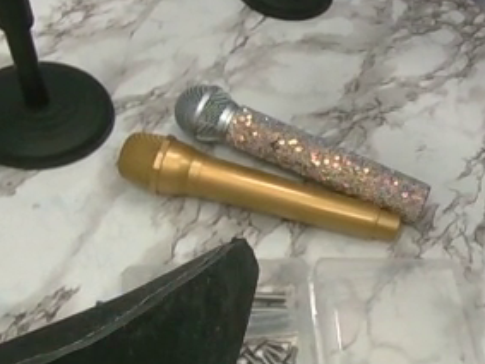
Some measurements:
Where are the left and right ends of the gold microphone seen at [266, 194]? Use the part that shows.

[120, 153] and [398, 230]

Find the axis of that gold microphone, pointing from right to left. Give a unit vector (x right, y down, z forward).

x=-0.96, y=-0.28, z=0.04

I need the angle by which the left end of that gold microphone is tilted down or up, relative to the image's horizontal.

Up by 15 degrees

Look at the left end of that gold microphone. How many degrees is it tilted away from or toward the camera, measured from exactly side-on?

0 degrees

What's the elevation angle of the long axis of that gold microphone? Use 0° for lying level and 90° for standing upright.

5 degrees

